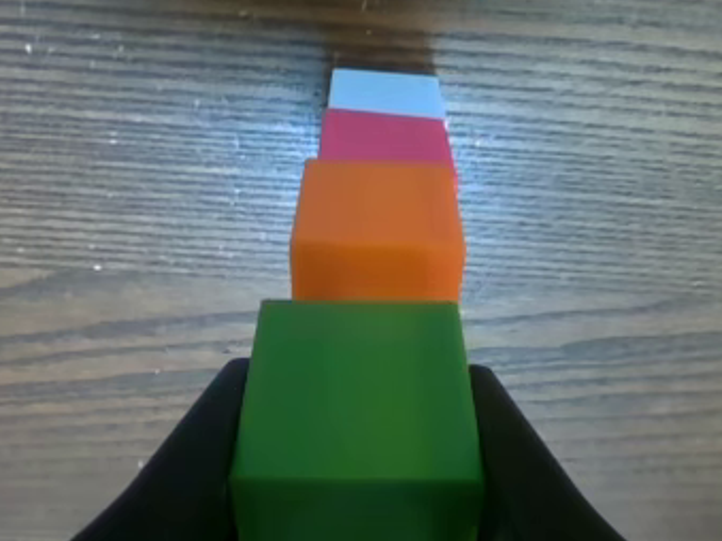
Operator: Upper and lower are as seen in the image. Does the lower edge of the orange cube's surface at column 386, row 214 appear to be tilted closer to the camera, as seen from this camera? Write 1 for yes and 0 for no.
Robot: 1
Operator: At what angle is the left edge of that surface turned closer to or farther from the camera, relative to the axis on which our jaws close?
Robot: Farther from the camera by 2 degrees.
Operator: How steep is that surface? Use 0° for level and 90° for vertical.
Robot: 83 degrees.
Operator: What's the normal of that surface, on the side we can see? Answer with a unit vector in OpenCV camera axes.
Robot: x=-0.01, y=-0.73, z=-0.68
